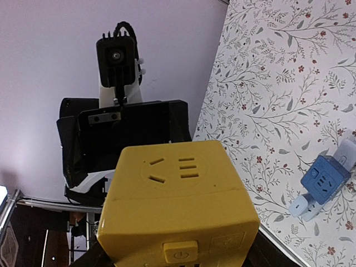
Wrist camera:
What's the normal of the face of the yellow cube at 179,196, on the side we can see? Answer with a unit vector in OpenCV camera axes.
(-0.04, -0.87, -0.49)
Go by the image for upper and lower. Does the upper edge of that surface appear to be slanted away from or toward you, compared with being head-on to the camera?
Away from me.
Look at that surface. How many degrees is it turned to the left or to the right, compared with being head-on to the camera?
3° to the left.
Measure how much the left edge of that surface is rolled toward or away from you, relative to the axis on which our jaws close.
1° away from me.
